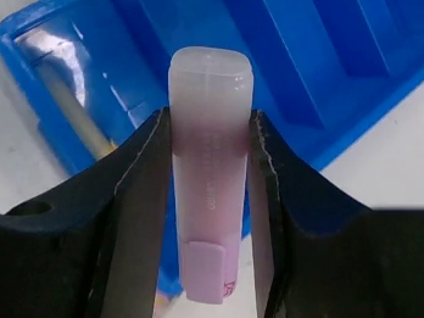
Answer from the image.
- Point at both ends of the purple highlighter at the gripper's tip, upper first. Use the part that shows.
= x=208, y=47 and x=210, y=303
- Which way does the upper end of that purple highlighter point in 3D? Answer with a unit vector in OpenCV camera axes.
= x=0.00, y=-0.75, z=-0.66
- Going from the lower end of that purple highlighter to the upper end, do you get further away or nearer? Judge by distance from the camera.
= nearer
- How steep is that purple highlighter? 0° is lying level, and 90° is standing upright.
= 27 degrees
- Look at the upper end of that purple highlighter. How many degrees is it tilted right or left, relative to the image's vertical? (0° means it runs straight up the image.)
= 0 degrees
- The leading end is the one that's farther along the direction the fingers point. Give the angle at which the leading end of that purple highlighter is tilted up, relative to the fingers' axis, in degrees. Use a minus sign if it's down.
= 70
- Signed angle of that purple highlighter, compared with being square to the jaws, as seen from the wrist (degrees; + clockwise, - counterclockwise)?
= 1
